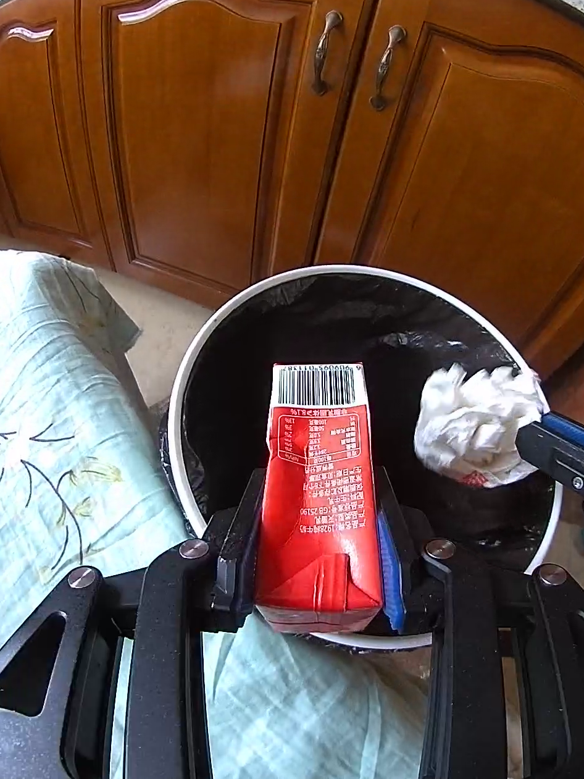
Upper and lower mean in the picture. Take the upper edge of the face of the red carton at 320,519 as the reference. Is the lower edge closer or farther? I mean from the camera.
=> closer
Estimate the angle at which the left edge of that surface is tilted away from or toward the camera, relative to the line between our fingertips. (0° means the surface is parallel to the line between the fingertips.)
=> 3 degrees away from the camera
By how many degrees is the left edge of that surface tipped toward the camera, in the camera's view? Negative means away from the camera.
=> -1
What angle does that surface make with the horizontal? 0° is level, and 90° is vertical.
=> 18 degrees
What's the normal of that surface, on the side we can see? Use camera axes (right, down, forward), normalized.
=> [-0.08, -0.69, -0.72]
